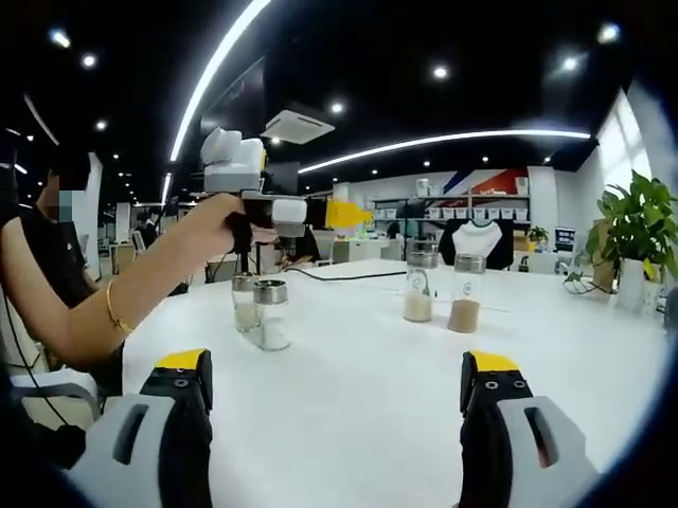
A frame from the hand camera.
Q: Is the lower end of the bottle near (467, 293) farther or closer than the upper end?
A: Farther
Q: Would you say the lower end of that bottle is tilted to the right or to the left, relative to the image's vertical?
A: To the left
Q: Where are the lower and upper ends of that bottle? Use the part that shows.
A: (460, 331) and (471, 255)
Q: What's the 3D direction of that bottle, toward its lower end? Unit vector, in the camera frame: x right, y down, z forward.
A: [-0.02, 0.99, 0.12]
